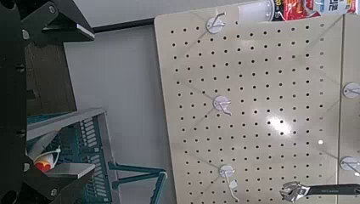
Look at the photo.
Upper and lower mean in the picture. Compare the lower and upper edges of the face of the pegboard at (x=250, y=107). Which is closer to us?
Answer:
The upper edge
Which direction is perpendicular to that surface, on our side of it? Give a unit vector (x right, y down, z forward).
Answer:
(-0.10, 0.15, -0.98)
